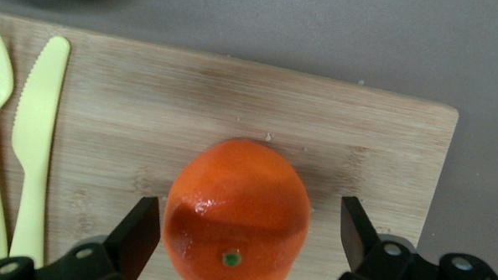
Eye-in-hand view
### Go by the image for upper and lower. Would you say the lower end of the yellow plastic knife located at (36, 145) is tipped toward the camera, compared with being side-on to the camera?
No

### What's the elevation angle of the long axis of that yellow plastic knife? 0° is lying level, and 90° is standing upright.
0 deg

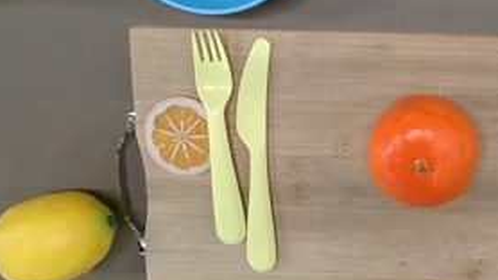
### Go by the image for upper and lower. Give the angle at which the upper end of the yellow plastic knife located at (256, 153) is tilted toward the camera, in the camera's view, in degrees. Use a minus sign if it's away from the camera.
16

